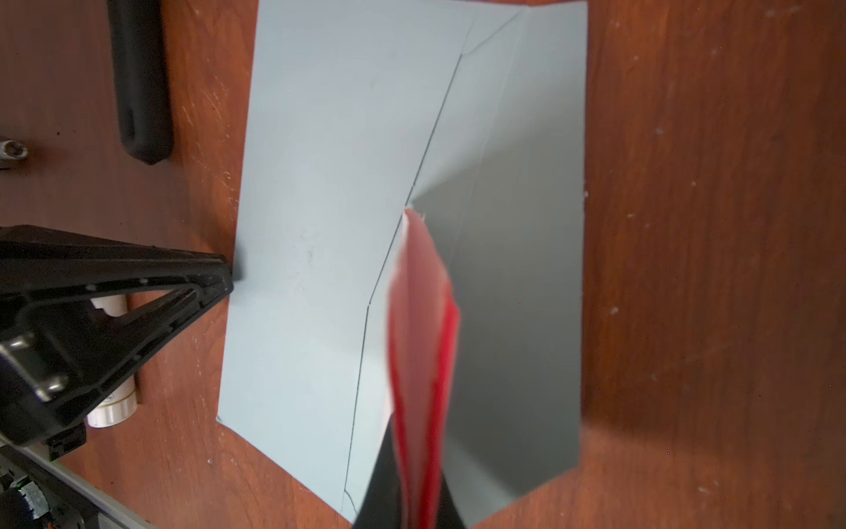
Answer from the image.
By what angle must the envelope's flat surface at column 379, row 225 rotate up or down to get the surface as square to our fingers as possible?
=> Turn it 16° down
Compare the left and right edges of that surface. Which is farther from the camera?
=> Left
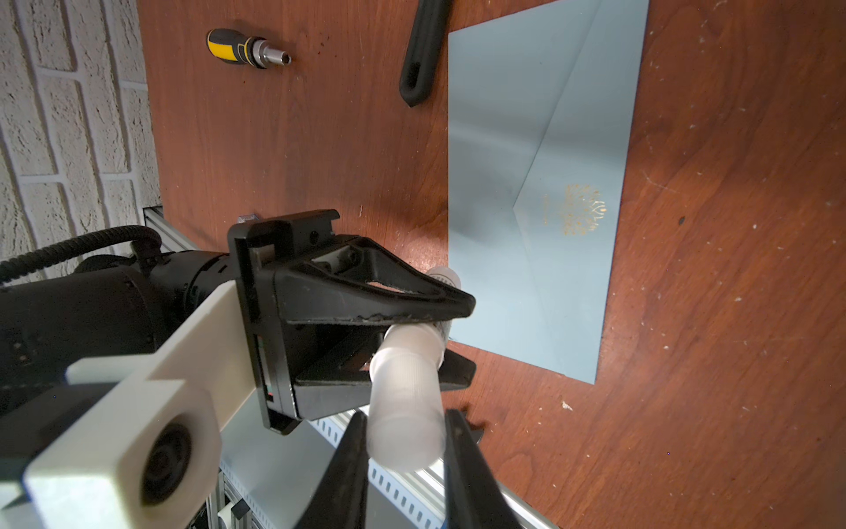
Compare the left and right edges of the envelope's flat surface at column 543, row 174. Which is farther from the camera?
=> Left
